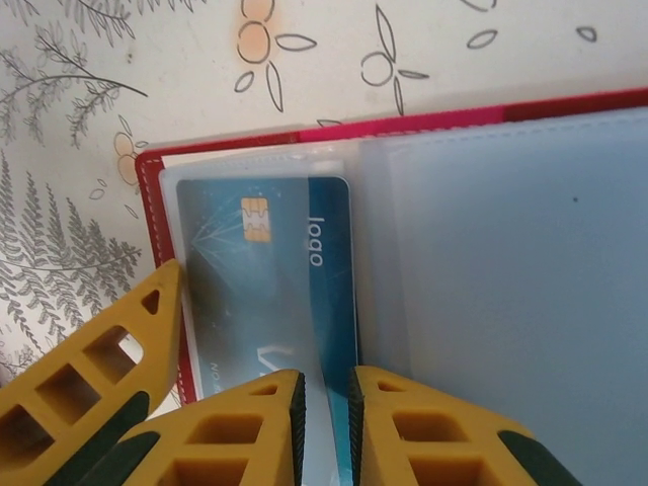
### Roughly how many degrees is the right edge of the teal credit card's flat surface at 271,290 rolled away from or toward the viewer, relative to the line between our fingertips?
Toward the viewer by 29°.

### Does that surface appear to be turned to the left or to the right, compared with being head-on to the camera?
To the left.

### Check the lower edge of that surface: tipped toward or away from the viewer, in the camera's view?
Away from the viewer.

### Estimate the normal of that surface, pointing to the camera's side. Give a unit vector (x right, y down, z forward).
x=-0.48, y=0.25, z=-0.84

